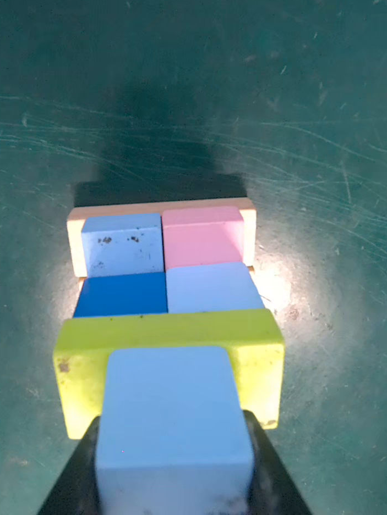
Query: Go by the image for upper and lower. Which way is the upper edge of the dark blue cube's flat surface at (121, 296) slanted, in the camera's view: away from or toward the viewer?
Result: Away.
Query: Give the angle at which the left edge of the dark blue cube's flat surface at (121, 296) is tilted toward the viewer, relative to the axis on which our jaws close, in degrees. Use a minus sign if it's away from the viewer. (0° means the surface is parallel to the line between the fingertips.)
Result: -4
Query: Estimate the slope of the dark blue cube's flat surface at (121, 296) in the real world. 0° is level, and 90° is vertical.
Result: 89 deg.
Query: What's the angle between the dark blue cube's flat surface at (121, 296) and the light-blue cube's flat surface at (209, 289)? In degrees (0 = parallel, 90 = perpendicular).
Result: 3 deg.
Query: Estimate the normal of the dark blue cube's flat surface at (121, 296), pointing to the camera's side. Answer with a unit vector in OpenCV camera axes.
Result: (-0.04, -0.89, -0.46)
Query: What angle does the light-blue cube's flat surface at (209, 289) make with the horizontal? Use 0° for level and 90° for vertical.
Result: 88 deg.
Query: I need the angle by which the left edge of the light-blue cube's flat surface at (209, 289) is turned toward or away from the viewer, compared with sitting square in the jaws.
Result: Away by 3 deg.
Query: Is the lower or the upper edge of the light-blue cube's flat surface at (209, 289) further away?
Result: Upper.
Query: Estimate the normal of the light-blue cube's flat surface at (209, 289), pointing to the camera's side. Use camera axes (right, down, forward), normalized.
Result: (-0.02, -0.86, -0.50)
